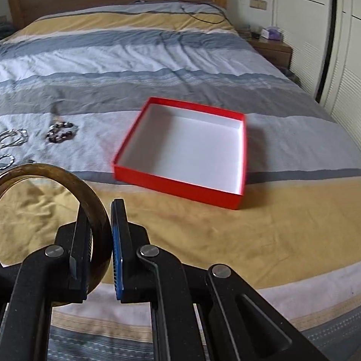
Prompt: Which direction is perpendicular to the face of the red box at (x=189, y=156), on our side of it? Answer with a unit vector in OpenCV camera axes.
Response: [0.10, -0.62, -0.78]

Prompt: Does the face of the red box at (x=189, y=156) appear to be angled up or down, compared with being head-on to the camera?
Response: Up

